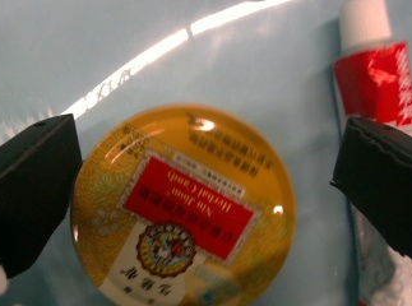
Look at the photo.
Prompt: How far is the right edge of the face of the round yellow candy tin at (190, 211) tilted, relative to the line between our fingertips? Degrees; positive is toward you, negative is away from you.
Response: -1

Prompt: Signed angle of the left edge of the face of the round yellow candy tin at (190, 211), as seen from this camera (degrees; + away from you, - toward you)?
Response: -1

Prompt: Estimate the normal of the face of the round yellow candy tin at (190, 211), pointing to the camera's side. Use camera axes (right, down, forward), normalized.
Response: (0.07, 0.03, -1.00)

